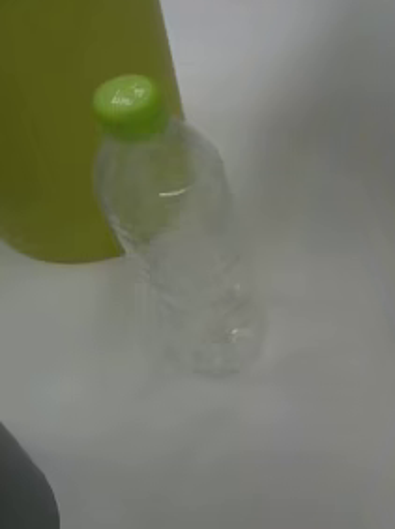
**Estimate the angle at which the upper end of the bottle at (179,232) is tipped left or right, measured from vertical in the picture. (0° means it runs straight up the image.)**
Left by 20°

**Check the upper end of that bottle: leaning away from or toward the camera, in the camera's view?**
Toward

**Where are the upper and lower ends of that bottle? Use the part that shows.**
(121,76) and (231,372)

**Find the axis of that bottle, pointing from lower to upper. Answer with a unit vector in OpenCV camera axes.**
(-0.21, -0.63, -0.75)

